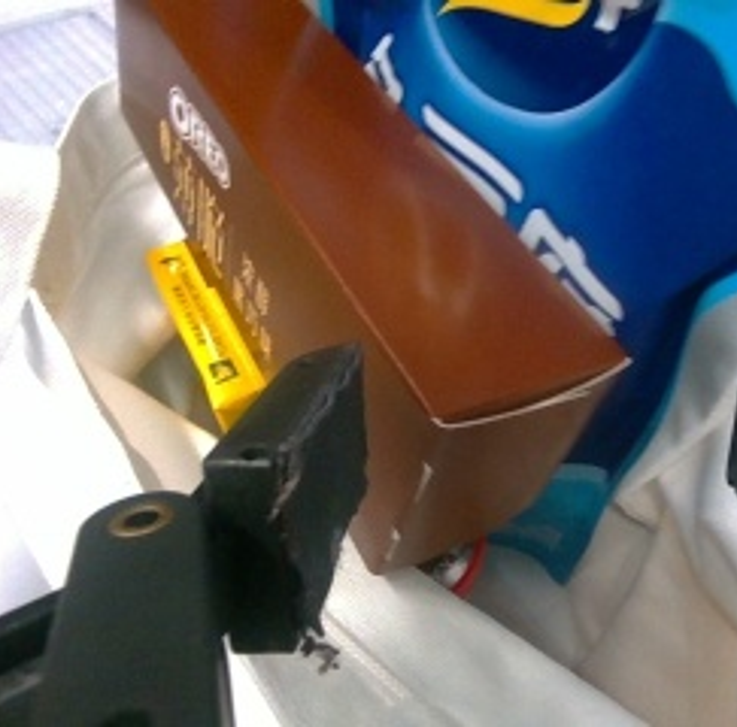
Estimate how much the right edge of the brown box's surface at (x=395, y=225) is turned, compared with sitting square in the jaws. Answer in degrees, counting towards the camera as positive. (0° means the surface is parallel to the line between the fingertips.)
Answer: -12
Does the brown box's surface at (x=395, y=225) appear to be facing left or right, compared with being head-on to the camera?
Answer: Right.
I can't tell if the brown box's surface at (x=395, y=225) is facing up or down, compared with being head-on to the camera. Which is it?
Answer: Up.
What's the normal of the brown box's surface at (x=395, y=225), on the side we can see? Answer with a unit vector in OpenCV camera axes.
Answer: x=0.08, y=-0.63, z=-0.78
